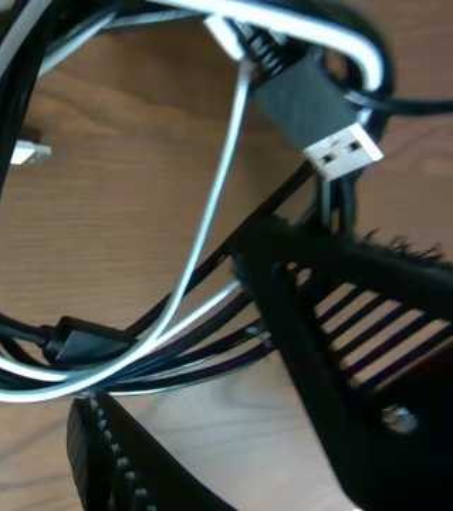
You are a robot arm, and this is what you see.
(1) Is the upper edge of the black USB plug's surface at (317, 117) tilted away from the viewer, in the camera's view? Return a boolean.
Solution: False
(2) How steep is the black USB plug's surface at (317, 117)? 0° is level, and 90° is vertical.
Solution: 57 degrees
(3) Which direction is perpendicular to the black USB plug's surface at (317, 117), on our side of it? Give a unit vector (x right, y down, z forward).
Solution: (-0.09, 0.67, -0.73)
